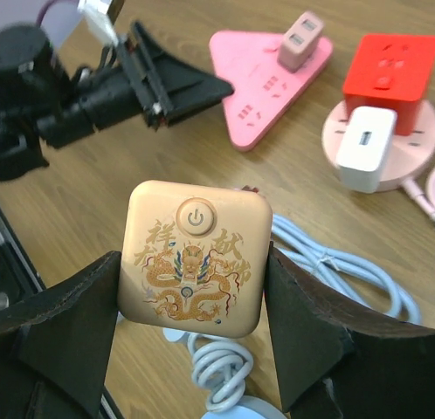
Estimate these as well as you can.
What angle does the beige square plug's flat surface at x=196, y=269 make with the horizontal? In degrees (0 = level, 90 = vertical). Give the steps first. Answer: Normal (right, down, forward): (-0.02, -0.03, -1.00)
Up: (-0.38, -0.29, -0.88)
Result: 27 deg
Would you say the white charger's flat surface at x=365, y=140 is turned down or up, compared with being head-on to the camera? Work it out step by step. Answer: Normal (right, down, forward): (-0.40, -0.28, -0.87)
Result: Up
